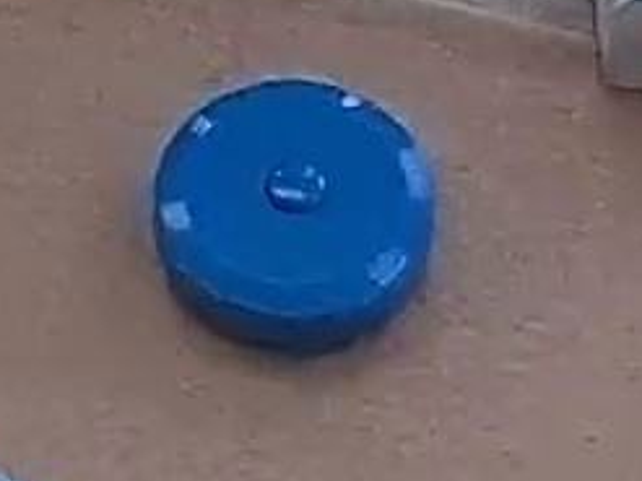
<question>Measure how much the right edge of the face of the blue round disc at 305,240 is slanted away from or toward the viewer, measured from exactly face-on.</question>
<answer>Away by 4°</answer>
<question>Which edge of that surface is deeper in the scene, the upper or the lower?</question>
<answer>Upper</answer>
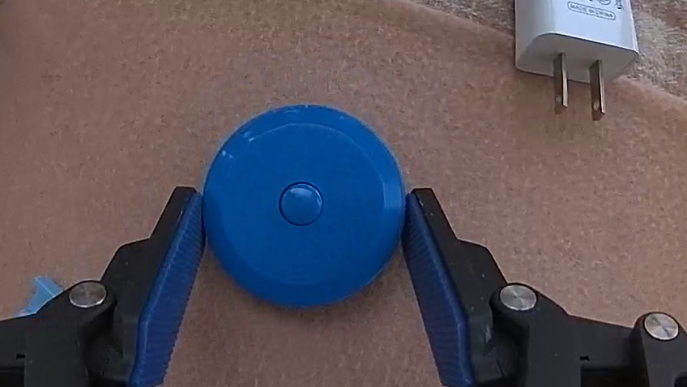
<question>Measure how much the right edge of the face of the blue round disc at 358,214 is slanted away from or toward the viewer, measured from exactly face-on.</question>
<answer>Away by 3°</answer>
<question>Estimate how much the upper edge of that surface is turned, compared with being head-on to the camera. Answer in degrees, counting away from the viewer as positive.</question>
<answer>-2</answer>
